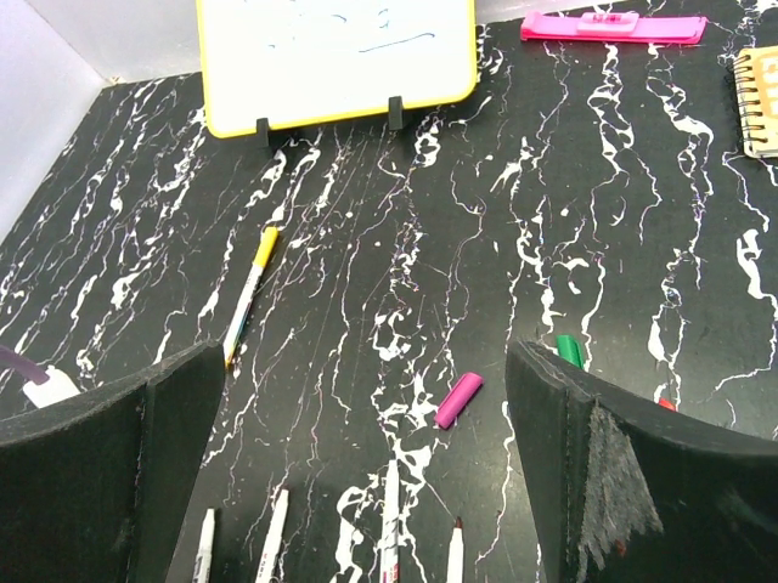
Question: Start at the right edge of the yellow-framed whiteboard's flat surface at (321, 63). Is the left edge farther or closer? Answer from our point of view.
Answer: farther

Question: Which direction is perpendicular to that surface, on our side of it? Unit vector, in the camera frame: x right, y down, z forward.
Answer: (-0.33, 0.04, -0.94)

